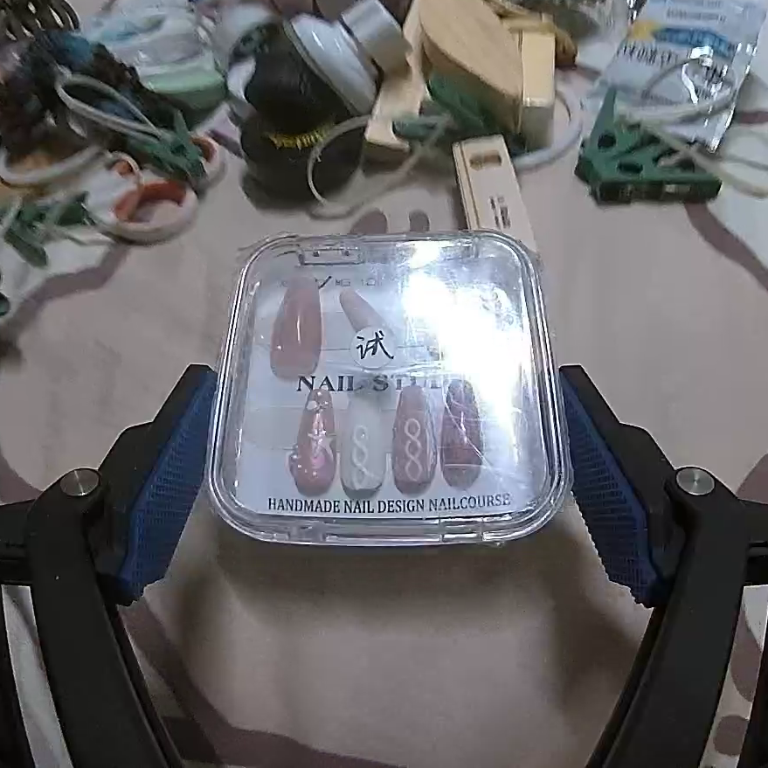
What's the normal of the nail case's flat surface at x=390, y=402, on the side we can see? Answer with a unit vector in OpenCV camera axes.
(-0.08, -0.39, -0.92)
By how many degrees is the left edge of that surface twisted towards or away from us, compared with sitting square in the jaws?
5 deg away from us
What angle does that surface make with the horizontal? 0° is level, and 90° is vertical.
2 deg
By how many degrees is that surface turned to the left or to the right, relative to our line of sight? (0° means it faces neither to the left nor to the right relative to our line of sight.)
5 deg to the left
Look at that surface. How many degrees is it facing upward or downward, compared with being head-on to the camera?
21 deg upward
